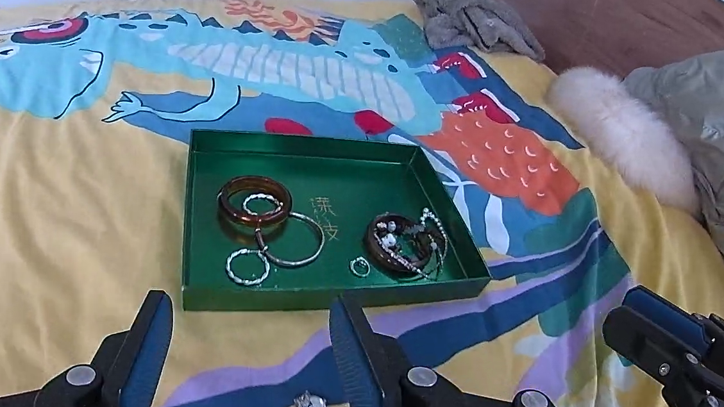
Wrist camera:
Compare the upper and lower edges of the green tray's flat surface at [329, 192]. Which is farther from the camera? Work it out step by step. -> Normal (right, down, forward): (0.30, -0.71, -0.63)
Result: upper
